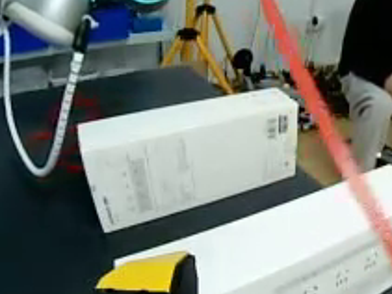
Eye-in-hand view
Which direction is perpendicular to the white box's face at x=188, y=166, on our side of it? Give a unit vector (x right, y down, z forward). (0.33, 0.45, -0.83)
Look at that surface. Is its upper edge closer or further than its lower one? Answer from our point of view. closer
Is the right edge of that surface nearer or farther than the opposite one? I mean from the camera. farther
